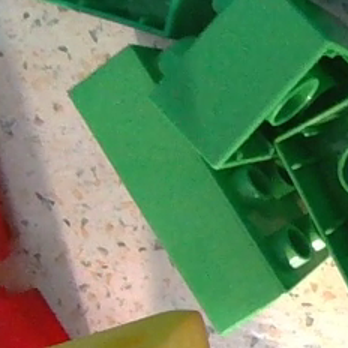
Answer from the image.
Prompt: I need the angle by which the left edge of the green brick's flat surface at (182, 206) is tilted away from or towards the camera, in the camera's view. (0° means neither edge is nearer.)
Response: 31 degrees away

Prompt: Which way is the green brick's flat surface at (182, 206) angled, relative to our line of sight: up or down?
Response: down

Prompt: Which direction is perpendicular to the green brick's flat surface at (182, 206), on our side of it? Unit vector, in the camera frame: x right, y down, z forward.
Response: [-0.51, 0.11, -0.85]

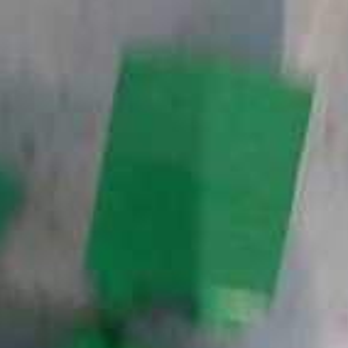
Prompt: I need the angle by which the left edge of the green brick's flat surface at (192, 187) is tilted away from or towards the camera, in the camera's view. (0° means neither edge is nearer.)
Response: 6 degrees towards

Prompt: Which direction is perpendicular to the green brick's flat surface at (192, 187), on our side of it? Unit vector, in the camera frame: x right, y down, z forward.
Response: [0.08, -0.06, -1.00]

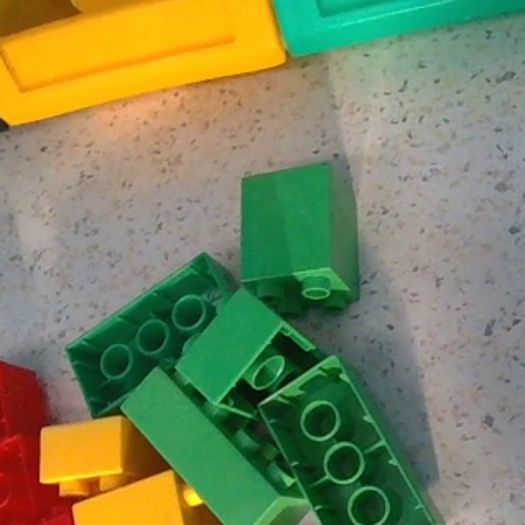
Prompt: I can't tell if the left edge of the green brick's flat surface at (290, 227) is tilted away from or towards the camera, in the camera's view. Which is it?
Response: away

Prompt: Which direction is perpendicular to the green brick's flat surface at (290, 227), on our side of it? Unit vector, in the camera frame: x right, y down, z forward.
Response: [-0.42, -0.38, -0.83]

